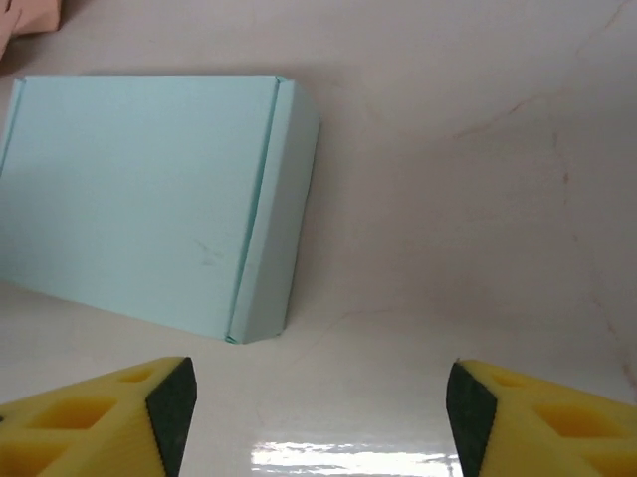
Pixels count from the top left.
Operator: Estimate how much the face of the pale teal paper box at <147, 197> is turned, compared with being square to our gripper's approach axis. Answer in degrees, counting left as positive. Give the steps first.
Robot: Normal (right, down, forward): [-0.29, -0.14, -0.95]
Fingers: [0.01, -0.45, 0.89]
Result: 20
